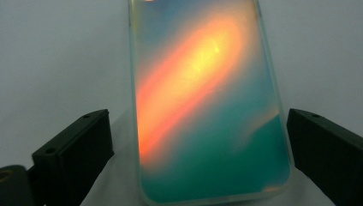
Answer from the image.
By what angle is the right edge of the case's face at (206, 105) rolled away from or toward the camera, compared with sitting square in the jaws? toward by 1 degree
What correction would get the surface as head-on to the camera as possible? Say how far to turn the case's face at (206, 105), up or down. turn it down by 14 degrees
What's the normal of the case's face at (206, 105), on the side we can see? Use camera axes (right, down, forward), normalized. [-0.03, -0.25, -0.97]
